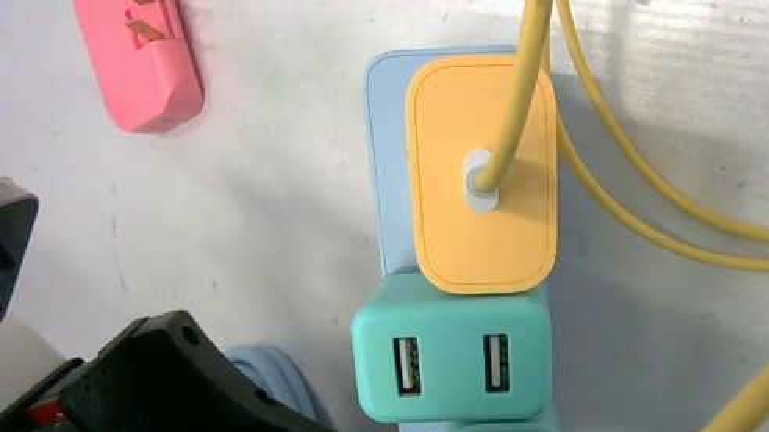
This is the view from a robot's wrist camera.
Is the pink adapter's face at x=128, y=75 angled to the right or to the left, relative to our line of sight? Left
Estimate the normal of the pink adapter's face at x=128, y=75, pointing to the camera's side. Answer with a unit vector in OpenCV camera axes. (-0.68, 0.12, -0.73)
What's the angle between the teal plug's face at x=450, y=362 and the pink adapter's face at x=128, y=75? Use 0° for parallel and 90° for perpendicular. 32°
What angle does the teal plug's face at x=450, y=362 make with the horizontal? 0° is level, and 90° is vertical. 35°
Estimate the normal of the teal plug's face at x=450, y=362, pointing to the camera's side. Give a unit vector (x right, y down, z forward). (-0.19, 0.05, -0.98)
